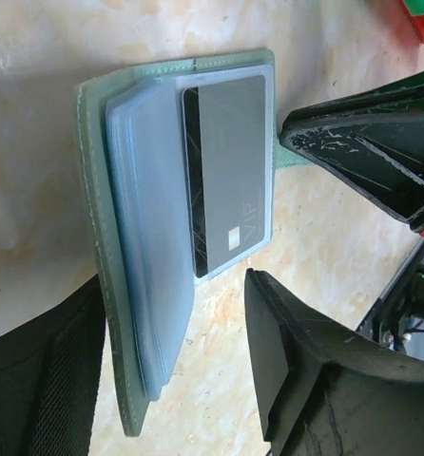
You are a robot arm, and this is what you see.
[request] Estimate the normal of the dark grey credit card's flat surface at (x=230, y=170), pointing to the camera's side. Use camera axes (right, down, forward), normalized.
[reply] (0.77, 0.24, -0.60)
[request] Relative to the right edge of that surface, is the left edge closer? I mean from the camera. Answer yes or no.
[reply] yes
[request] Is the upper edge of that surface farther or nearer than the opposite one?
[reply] nearer
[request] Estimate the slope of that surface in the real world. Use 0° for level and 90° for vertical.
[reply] 1°
